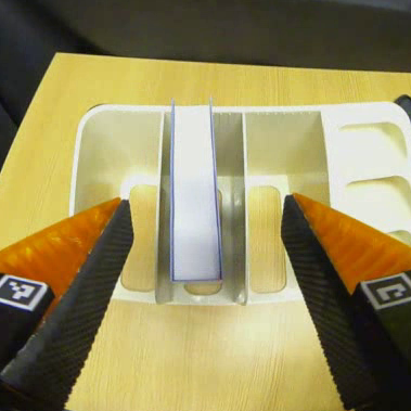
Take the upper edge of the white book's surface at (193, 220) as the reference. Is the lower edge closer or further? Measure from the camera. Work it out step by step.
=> Normal (right, down, forward): x=0.05, y=-0.33, z=-0.94
Result: Closer.
